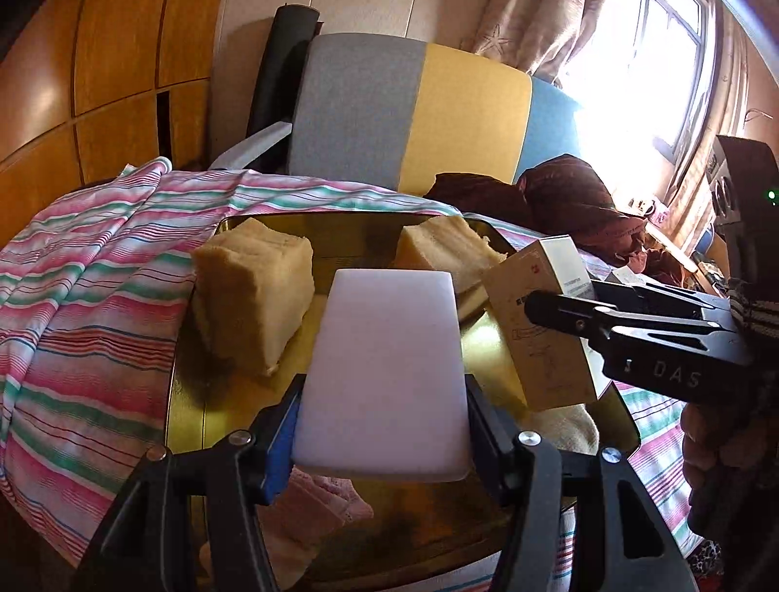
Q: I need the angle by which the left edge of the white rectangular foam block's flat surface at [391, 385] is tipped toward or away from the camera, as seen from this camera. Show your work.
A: Normal (right, down, forward): (-0.01, -0.72, -0.70)
Result: 0°.
